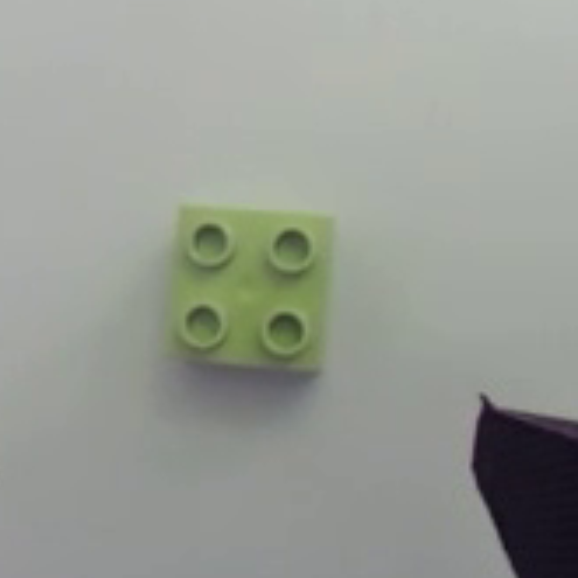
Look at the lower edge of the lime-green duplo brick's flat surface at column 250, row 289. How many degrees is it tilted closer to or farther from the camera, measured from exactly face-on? 2 degrees farther
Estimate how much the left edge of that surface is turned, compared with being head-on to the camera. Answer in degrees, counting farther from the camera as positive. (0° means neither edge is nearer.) 5
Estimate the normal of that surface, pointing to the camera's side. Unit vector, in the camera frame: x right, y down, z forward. x=-0.04, y=0.03, z=-1.00
